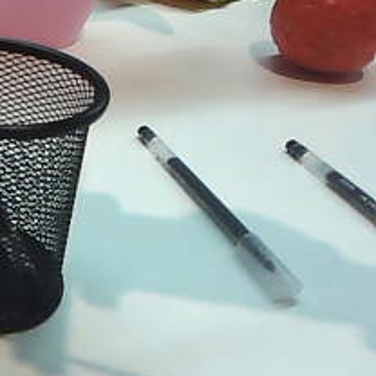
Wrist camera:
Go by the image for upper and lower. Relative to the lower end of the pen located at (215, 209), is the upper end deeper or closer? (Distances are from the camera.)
Deeper.
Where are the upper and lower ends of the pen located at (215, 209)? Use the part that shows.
(140, 127) and (296, 300)
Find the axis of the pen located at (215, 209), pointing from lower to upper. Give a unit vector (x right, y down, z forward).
(-0.43, -0.53, 0.73)
